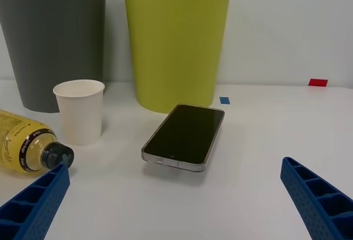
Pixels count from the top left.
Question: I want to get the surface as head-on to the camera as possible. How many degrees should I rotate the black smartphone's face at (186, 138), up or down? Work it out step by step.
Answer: Normal (right, down, forward): (0.04, -0.89, -0.45)
Result: Turn it down by 60 deg.

